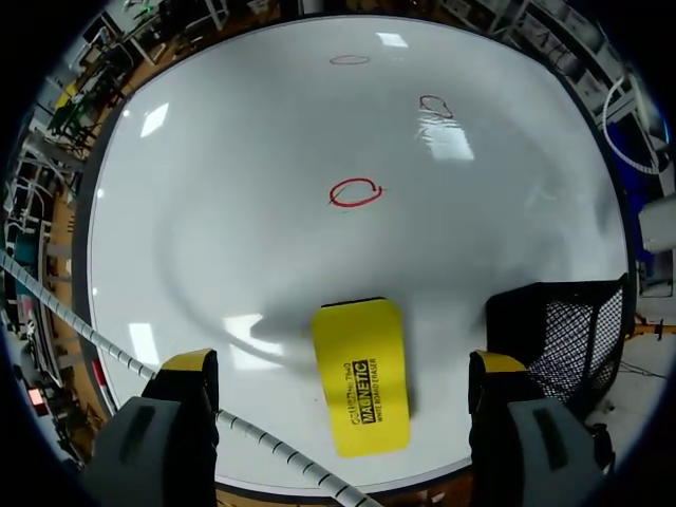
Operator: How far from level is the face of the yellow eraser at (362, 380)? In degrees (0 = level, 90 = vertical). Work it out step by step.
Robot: Normal (right, down, forward): x=-0.04, y=-0.12, z=-0.99
Up: x=-0.03, y=-0.12, z=-0.99
Result: 1 degree
